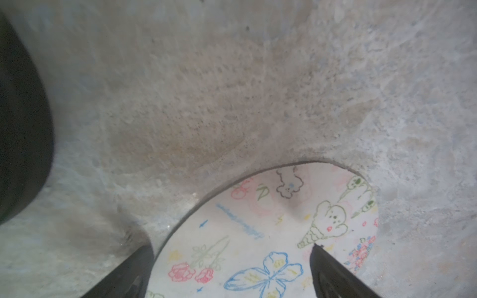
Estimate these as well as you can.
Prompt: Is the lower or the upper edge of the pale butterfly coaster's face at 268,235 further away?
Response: the lower edge

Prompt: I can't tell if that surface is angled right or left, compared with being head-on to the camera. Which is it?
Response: right

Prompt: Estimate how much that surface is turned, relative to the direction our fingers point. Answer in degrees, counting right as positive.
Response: 12

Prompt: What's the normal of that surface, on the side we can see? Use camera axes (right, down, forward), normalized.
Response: [0.23, 0.37, -0.90]

